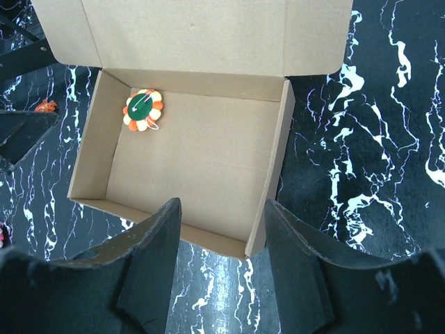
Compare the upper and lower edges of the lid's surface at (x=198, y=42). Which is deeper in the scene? The lower edge
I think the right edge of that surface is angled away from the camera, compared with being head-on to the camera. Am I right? No
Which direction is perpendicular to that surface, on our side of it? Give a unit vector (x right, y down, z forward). x=-0.43, y=0.52, z=-0.74
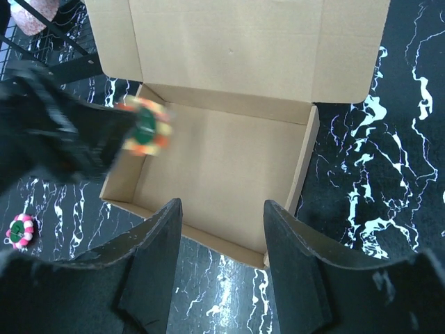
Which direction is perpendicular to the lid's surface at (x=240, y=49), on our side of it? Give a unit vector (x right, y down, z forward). x=-0.50, y=0.44, z=-0.74
